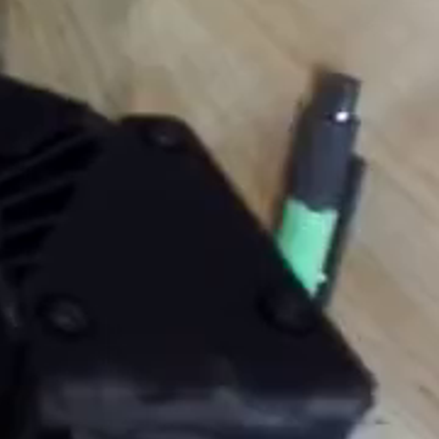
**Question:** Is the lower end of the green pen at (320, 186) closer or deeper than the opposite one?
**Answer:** Deeper

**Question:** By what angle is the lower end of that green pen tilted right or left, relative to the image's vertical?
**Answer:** 7 deg left

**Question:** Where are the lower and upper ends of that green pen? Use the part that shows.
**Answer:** (306, 302) and (334, 73)

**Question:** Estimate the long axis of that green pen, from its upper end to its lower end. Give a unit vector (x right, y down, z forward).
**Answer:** (-0.12, 0.89, 0.44)

